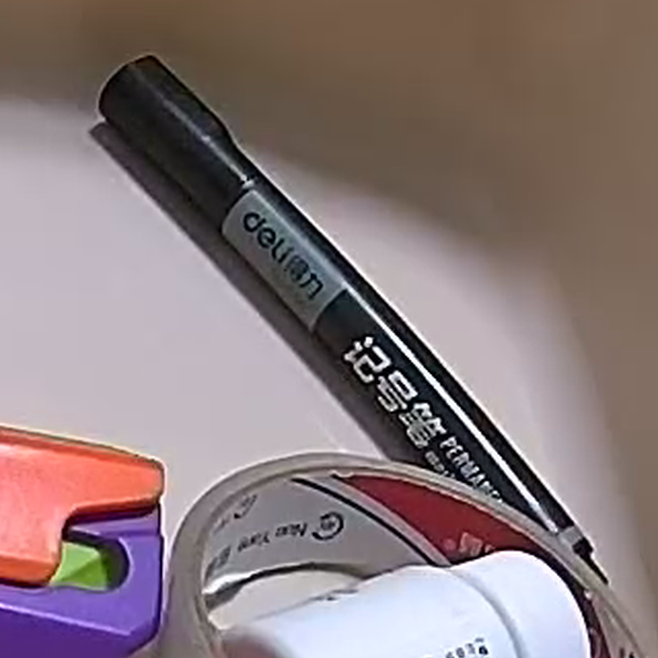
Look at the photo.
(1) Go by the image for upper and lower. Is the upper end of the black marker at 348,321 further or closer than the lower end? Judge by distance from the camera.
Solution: Further
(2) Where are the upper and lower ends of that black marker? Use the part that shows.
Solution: 103,86 and 573,575
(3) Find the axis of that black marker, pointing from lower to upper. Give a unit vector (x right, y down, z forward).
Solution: [-0.68, -0.67, 0.30]
